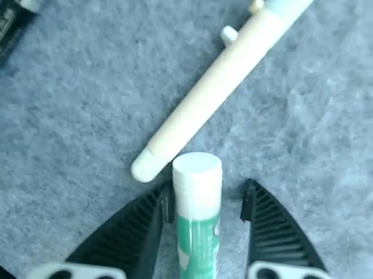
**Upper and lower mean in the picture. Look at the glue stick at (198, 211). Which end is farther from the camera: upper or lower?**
The lower end

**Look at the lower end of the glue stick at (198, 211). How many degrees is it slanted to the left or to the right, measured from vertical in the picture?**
1° to the left

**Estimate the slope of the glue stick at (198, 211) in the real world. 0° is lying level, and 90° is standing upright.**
2°

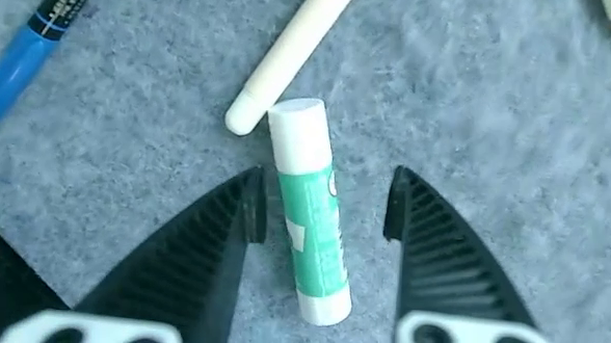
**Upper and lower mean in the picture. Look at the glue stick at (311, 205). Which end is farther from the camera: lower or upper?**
The lower end

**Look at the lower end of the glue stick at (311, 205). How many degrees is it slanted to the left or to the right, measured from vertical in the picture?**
9° to the right

